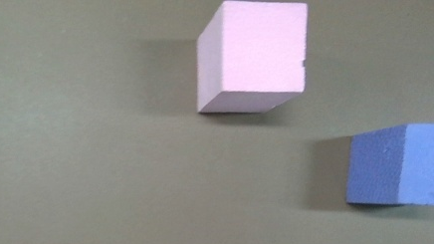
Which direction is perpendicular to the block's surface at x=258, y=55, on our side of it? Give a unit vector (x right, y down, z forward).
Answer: [0.32, -0.13, -0.94]
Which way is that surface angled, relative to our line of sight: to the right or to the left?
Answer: Right
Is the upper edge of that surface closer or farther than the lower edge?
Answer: Farther
